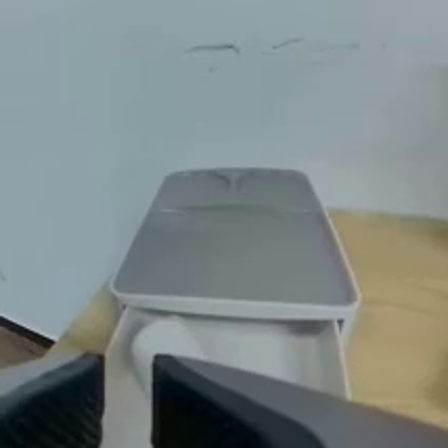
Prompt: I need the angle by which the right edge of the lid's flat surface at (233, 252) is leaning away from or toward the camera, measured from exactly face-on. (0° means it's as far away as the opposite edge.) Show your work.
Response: Normal (right, down, forward): (0.01, -0.84, -0.54)
Result: away by 3 deg

